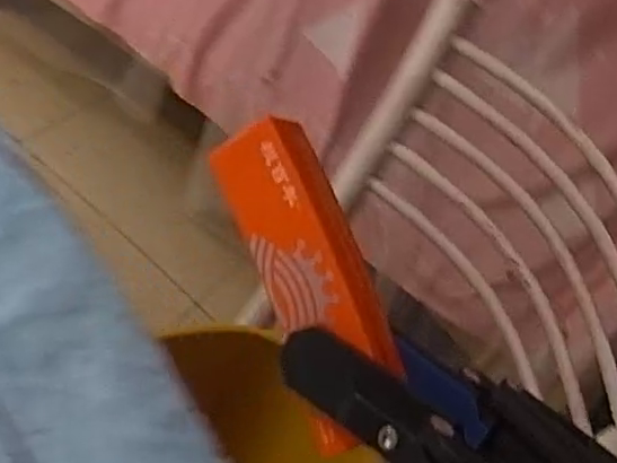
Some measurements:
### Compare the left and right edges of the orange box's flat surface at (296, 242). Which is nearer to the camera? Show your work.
Normal (right, down, forward): (-0.43, 0.11, -0.90)
Result: Right.

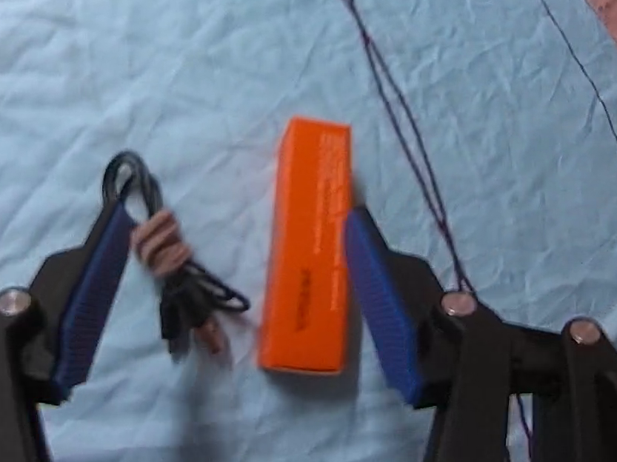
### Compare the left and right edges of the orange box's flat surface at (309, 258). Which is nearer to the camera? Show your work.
Normal (right, down, forward): (0.25, -0.28, -0.93)
Result: Left.

